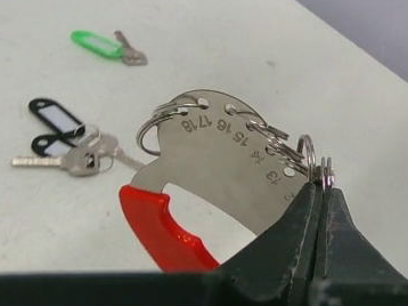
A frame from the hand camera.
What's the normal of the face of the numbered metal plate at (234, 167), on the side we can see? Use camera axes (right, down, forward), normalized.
x=-0.49, y=0.33, z=-0.81
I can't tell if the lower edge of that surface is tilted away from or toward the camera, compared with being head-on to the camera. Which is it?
Away from the camera.
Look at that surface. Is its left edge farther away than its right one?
Yep.
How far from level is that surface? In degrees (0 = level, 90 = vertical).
77 degrees.
